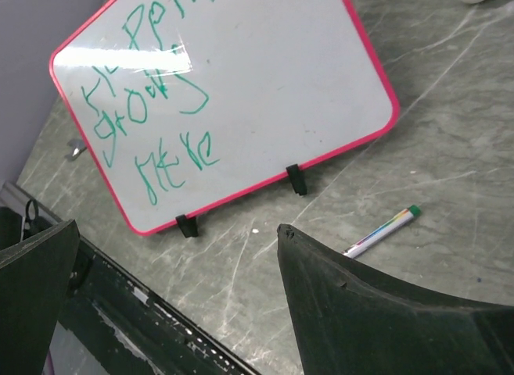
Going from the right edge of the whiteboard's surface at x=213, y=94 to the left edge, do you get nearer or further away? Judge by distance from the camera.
further away
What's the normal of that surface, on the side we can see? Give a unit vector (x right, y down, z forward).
(-0.21, 0.24, -0.95)
